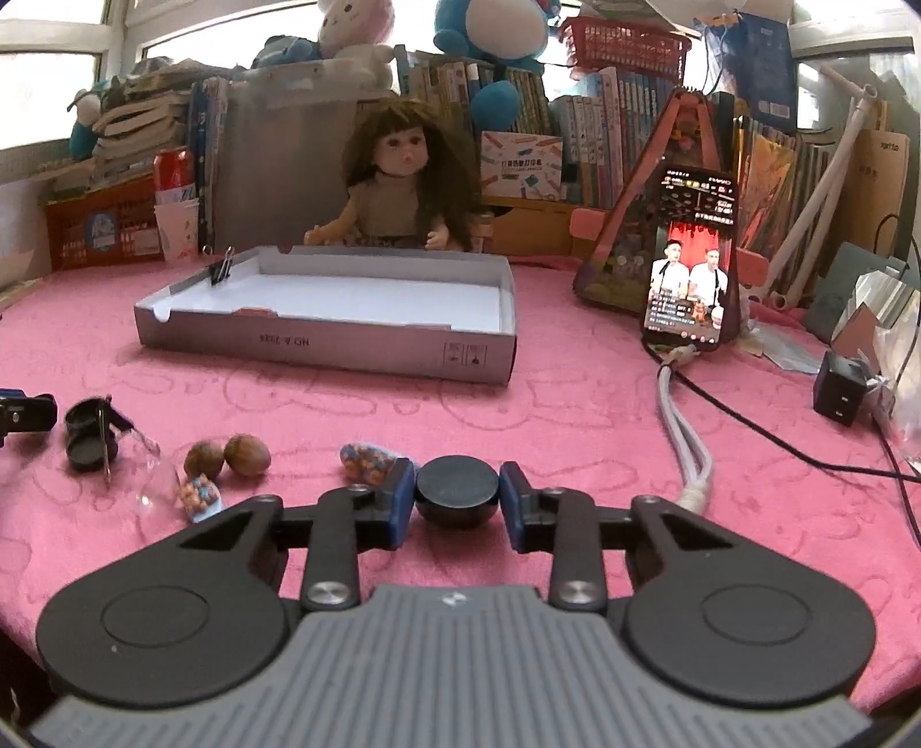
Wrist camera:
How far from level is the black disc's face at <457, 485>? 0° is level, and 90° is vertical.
3 degrees
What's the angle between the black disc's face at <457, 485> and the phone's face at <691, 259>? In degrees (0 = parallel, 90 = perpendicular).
68 degrees
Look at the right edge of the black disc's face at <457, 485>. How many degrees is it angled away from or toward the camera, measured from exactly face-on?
away from the camera by 2 degrees
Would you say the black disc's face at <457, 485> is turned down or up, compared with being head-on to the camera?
up
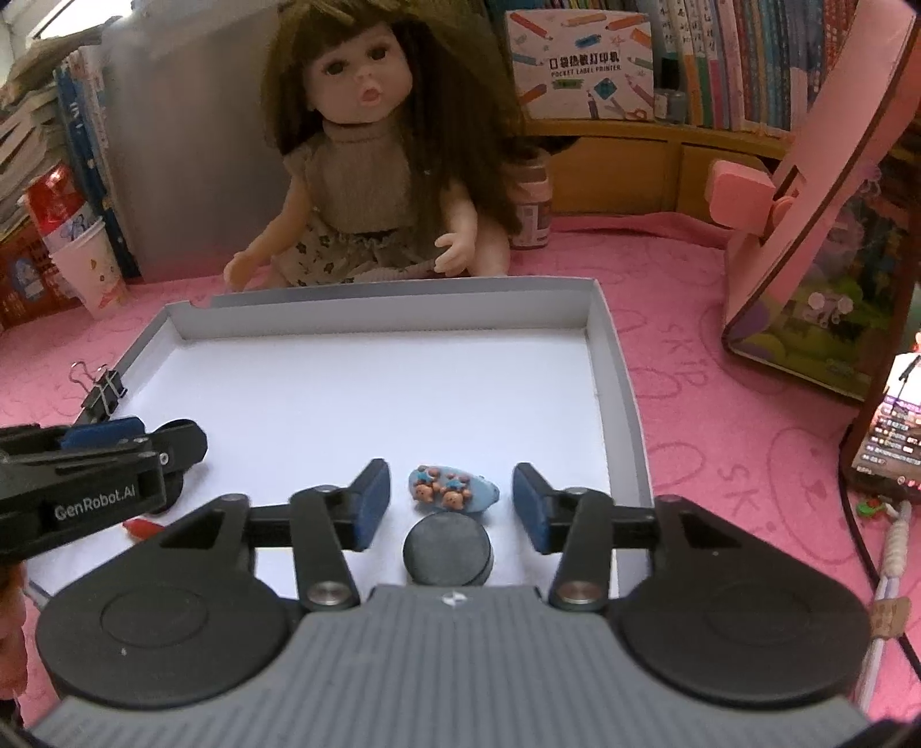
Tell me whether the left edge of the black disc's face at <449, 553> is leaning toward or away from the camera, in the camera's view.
away from the camera
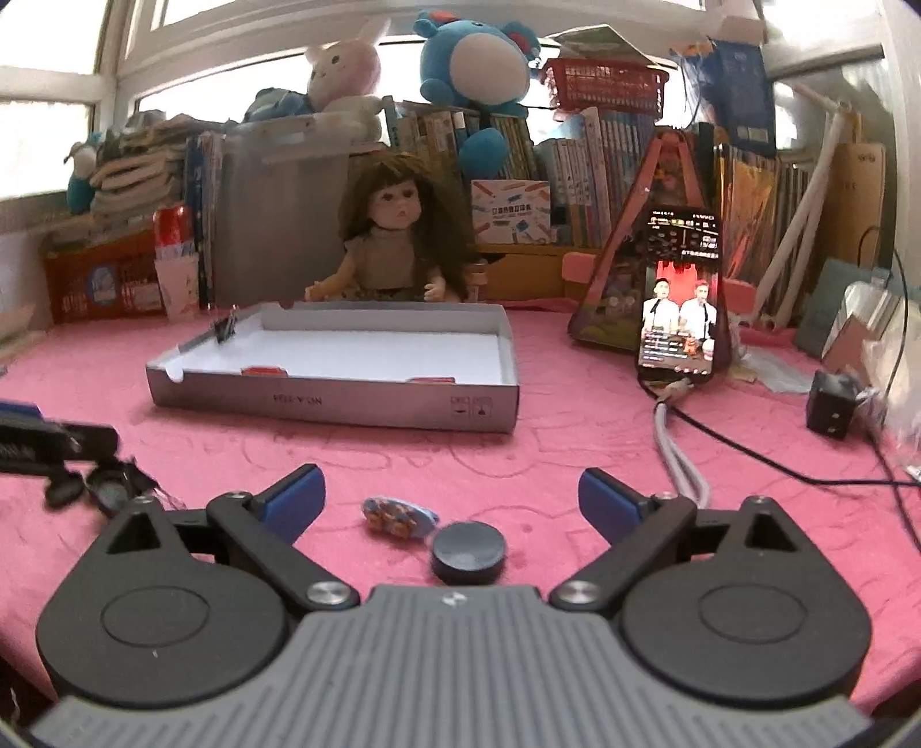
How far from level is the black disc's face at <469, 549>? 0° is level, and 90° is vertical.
4 degrees
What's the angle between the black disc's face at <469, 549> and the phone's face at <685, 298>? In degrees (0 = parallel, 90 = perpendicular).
68 degrees
